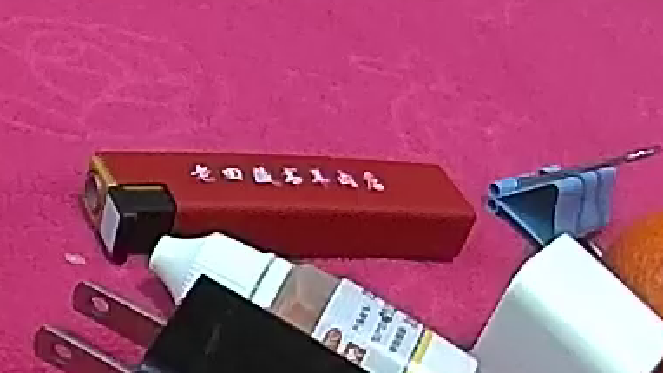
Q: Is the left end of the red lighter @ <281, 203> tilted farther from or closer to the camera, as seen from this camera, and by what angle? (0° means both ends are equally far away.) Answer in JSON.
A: {"direction": "closer", "degrees": 31}
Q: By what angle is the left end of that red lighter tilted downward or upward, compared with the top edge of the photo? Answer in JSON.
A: {"direction": "up", "degrees": 5}
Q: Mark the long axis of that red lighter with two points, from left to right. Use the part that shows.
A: <82, 191> and <478, 224>
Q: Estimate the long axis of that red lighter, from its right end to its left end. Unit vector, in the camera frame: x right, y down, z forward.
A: [-0.84, -0.05, -0.54]
